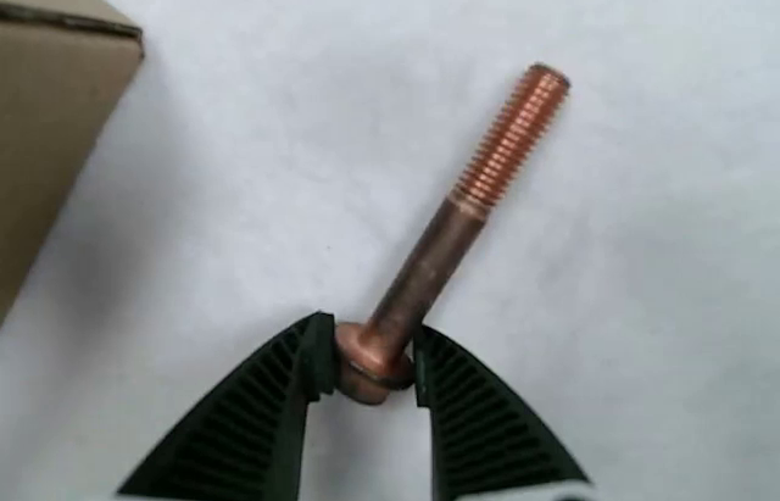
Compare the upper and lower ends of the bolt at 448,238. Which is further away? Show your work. Ends: upper 554,68; lower 349,396
Axis, lower to upper (right, down, forward): [0.51, -0.84, -0.20]
Result: the lower end
